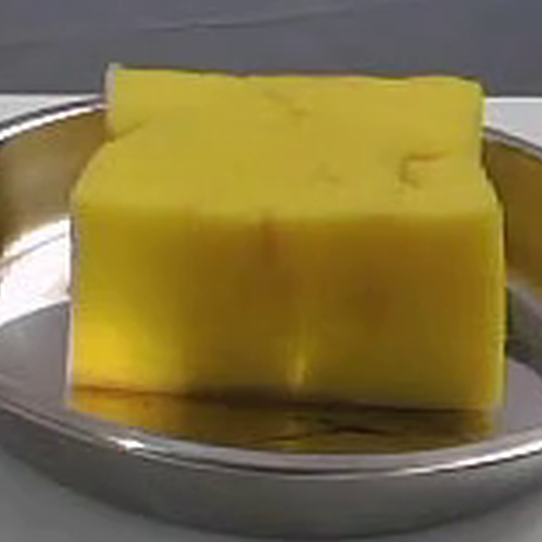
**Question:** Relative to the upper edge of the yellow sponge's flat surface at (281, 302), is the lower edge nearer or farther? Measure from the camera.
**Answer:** farther

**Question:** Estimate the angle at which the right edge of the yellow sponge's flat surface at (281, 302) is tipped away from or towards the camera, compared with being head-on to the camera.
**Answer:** 3° towards

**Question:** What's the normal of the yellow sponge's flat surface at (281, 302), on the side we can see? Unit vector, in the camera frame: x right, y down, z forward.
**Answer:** [-0.05, 0.46, -0.89]

